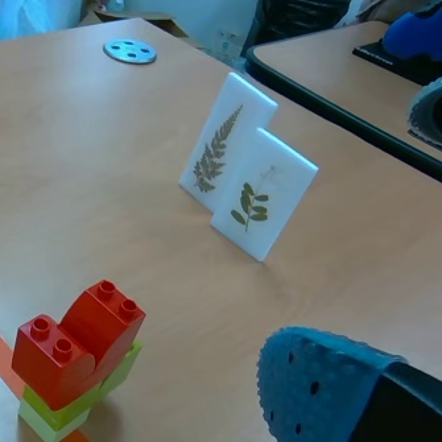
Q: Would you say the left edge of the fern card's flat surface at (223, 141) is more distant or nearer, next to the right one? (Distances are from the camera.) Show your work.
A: Normal (right, down, forward): (-0.65, 0.19, -0.73)
Result: more distant
